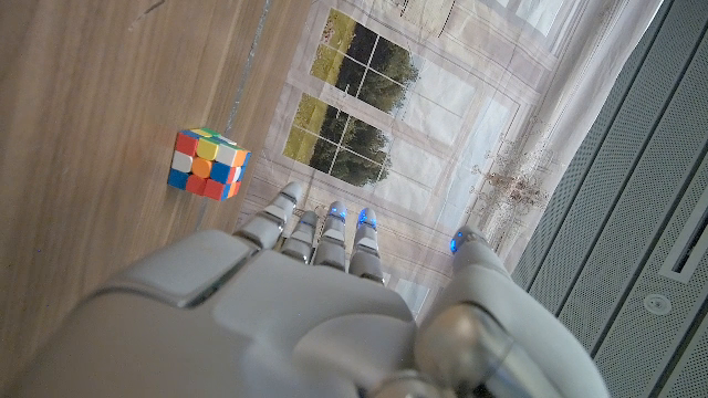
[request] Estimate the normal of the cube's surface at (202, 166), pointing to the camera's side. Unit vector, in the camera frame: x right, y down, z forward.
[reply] [0.12, 0.24, -0.96]
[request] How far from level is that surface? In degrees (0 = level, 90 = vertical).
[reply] 89°
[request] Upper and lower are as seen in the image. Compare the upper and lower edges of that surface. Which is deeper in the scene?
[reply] lower
